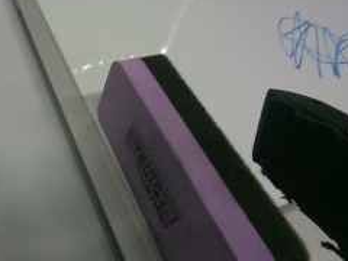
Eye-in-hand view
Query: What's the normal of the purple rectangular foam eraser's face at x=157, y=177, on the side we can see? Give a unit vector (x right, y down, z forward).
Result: [-0.77, 0.19, -0.61]
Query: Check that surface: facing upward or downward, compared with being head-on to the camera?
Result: Down
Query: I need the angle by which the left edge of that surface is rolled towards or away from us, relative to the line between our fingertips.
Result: Away by 68 degrees
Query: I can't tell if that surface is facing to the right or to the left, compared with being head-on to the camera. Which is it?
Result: Left
